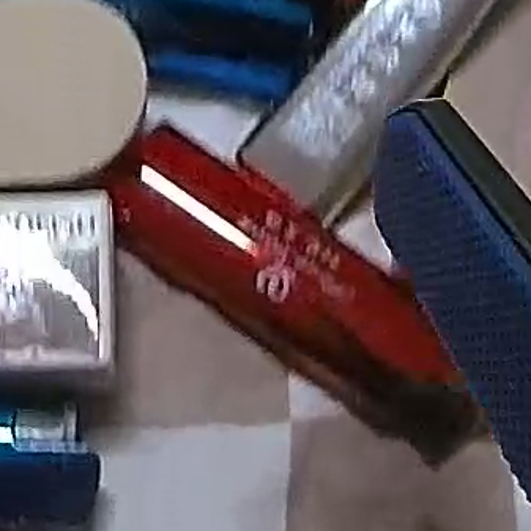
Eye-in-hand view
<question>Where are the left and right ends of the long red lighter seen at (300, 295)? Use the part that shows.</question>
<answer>(124, 151) and (477, 430)</answer>
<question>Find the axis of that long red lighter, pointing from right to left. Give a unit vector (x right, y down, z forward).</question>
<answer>[-0.76, -0.63, 0.12]</answer>
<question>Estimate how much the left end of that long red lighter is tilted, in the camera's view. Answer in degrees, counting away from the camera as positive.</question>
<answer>4</answer>
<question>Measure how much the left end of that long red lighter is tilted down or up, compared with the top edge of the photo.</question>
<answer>up by 38 degrees</answer>
